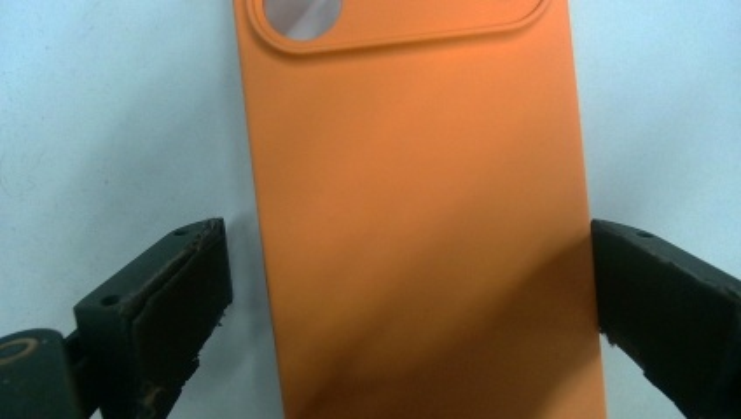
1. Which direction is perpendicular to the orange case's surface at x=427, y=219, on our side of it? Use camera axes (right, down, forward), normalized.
x=0.00, y=0.05, z=-1.00
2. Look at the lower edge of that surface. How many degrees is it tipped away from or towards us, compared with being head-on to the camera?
5° away from us
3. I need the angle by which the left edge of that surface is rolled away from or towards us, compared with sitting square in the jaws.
0°
